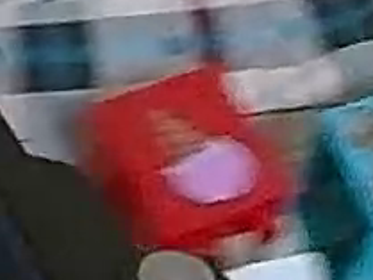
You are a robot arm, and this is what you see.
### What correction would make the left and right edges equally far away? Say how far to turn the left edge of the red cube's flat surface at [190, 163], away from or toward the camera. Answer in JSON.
{"turn": "away", "degrees": 11}

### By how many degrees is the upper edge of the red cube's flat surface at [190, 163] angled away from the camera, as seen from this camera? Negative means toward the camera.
38

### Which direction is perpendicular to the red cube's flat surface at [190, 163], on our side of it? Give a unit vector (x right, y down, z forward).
x=0.14, y=-0.63, z=-0.77

